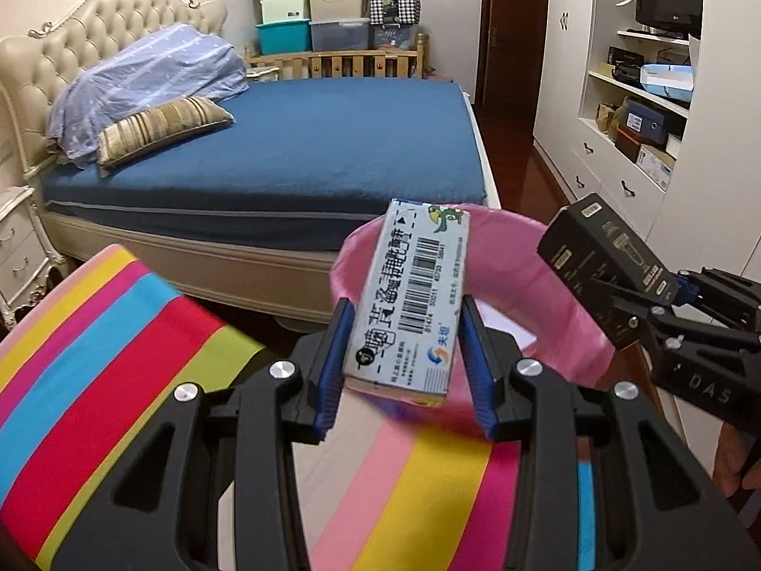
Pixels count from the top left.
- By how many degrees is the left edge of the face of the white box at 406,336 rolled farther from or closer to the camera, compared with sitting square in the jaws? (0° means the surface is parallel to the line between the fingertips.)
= 1° closer.
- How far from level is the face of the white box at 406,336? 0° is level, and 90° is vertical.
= 14°.
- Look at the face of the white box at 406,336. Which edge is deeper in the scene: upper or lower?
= Upper.
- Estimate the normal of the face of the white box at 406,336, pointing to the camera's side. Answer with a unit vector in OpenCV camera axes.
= (-0.03, -0.52, -0.86)
